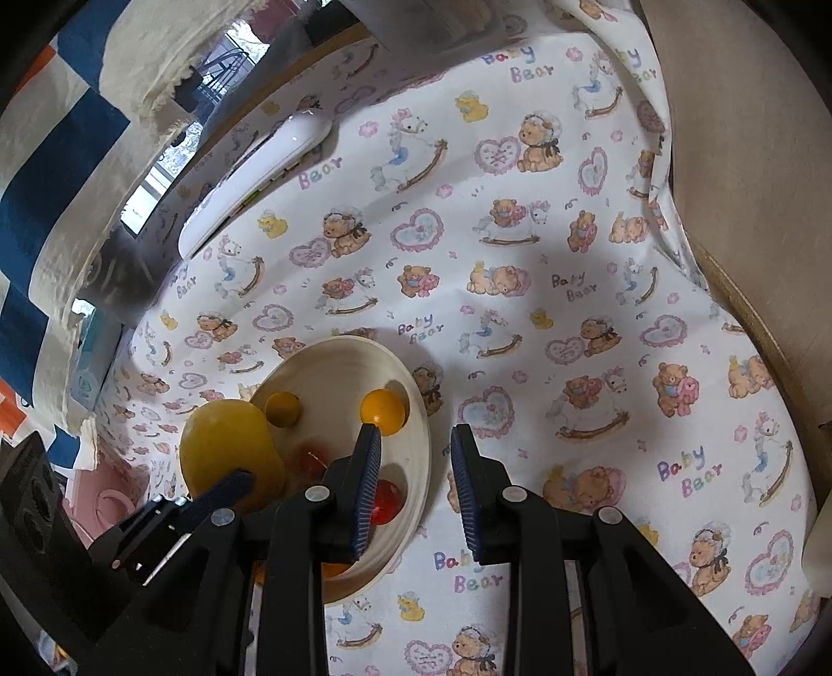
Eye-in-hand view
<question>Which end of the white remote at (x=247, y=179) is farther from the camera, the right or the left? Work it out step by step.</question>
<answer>Ends: right (x=329, y=117); left (x=176, y=253)
Axis, left to right (right, down, forward): x=0.88, y=-0.29, z=-0.37
Result: Left</answer>
